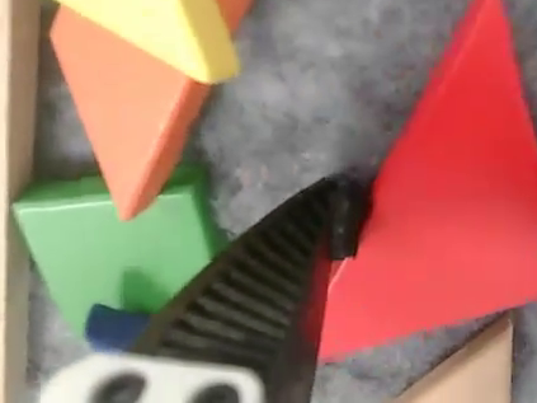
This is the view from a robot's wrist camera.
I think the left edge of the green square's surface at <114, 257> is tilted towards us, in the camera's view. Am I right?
No
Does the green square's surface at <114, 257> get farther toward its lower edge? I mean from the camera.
Yes
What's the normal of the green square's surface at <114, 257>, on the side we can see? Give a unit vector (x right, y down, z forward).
[-0.19, 0.57, -0.80]
